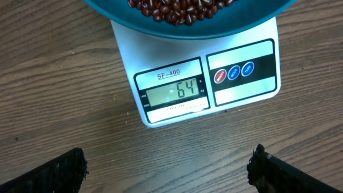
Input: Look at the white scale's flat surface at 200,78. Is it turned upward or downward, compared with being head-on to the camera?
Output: downward
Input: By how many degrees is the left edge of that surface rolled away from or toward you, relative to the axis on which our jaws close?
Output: 3 degrees toward me
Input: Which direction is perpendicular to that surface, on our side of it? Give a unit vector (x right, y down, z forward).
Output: (0.05, 0.28, -0.96)
